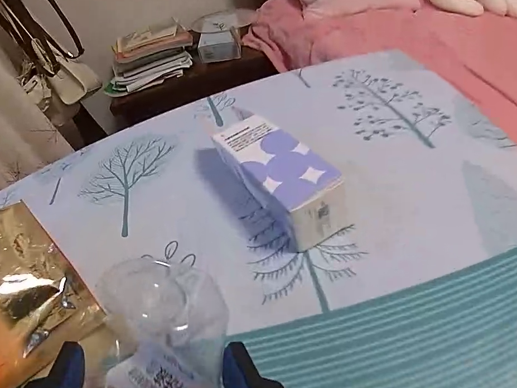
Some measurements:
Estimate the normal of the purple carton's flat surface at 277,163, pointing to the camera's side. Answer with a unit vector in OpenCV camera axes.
(-0.24, -0.68, -0.69)
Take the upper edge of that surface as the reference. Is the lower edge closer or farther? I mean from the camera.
closer
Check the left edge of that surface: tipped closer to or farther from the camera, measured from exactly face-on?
farther from the camera
